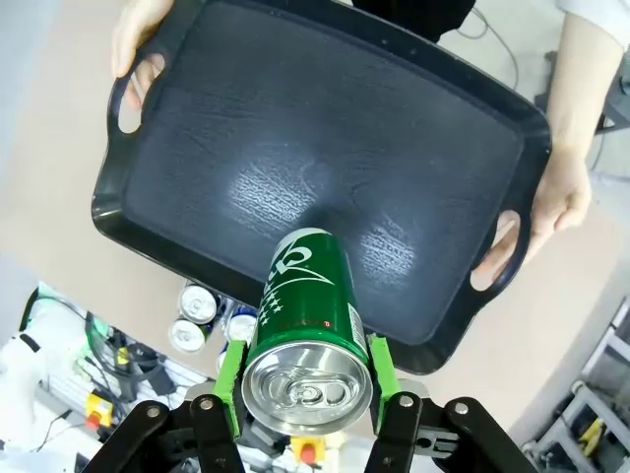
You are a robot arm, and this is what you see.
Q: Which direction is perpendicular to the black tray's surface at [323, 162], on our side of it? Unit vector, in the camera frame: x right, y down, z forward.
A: [-0.06, 0.20, -0.98]
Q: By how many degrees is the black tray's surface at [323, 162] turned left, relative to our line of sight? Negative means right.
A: 2
